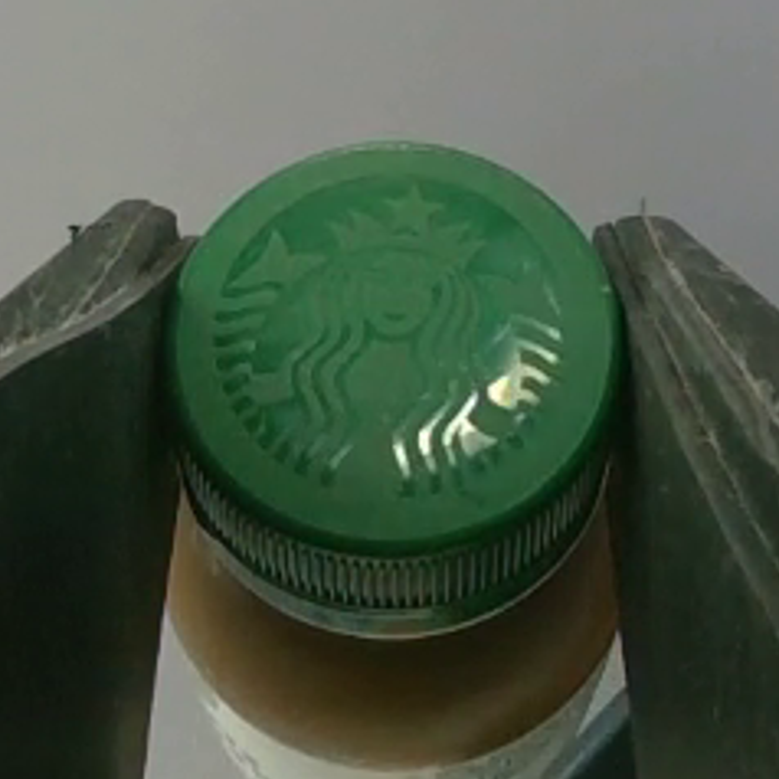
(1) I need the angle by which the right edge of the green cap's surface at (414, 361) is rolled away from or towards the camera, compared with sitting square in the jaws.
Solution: Towards by 2°.
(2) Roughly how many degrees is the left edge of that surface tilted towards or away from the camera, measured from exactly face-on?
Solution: Away by 2°.
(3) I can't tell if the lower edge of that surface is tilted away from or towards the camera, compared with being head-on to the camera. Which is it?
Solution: Towards.
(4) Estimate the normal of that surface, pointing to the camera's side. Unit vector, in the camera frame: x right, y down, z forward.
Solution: [-0.05, -0.39, -0.92]
